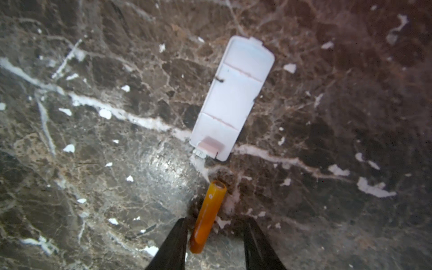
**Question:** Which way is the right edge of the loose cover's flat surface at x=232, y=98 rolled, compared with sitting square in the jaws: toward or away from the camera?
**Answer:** Toward

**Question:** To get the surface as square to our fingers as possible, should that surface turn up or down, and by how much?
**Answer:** Turn it 17 deg down

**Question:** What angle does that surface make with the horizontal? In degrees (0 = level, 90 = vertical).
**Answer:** 2 deg

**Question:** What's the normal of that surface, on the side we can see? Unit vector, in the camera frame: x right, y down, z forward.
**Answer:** x=-0.13, y=0.14, z=-0.98

